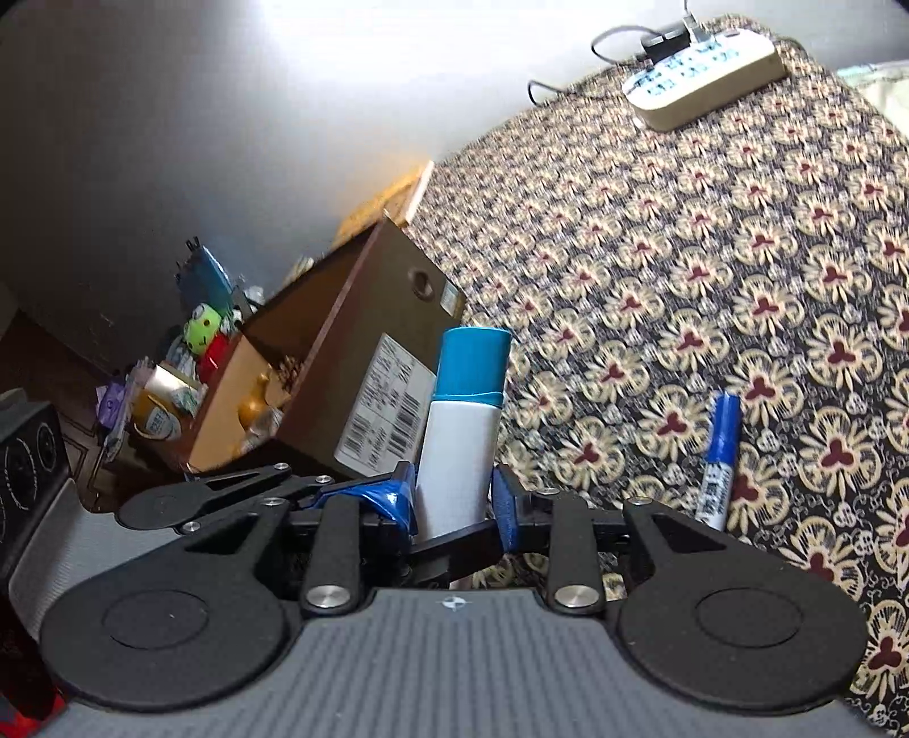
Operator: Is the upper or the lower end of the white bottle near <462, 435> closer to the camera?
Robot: The lower end
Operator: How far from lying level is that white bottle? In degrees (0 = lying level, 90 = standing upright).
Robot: 12 deg
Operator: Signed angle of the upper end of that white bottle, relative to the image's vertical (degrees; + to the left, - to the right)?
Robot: -9
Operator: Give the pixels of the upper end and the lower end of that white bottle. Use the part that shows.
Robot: <479, 325> and <445, 544>
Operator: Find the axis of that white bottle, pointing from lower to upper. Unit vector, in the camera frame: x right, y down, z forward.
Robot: (0.15, -0.94, 0.29)
